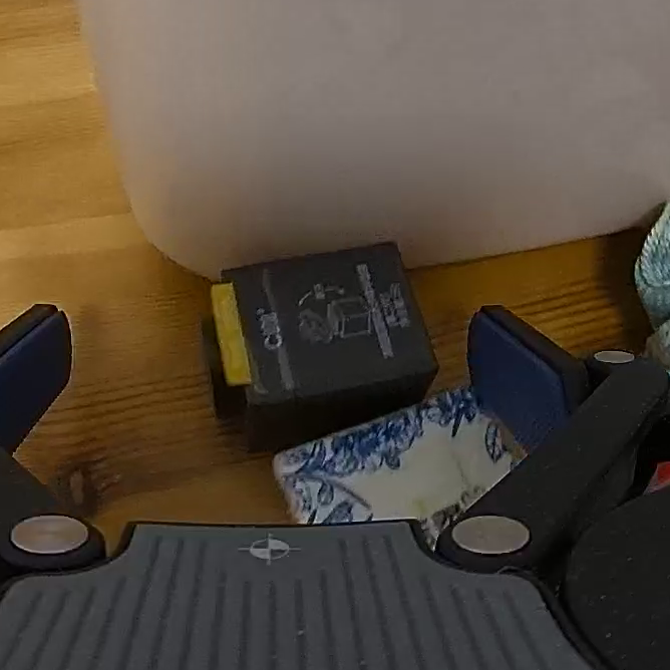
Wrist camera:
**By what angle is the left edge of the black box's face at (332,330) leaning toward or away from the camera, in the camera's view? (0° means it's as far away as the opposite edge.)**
toward the camera by 6 degrees

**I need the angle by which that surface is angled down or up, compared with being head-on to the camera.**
up by 25 degrees

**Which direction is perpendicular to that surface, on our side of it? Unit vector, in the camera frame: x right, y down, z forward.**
x=0.11, y=-0.41, z=-0.91

